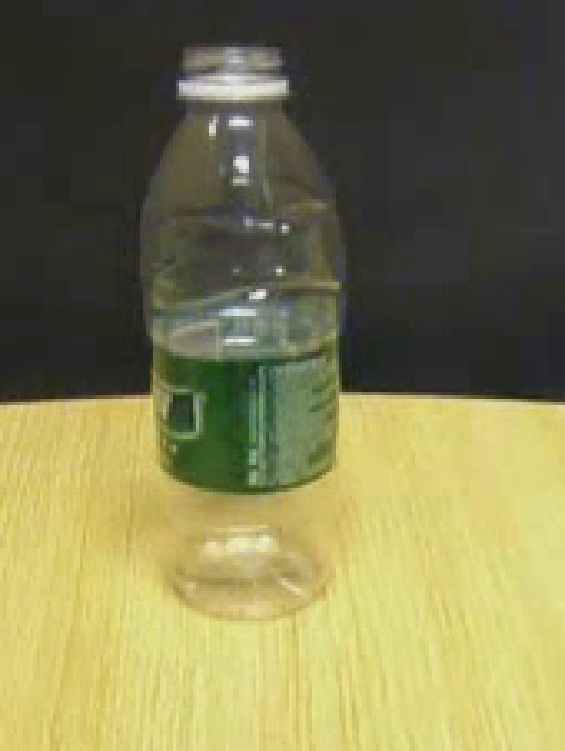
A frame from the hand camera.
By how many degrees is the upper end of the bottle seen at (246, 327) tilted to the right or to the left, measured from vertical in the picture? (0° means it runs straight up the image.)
1 deg to the left
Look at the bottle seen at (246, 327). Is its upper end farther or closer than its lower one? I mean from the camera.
Closer
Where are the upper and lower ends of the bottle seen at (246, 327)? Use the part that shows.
(234, 47) and (249, 616)
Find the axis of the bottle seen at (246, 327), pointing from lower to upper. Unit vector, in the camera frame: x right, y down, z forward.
[0.01, -0.97, -0.26]
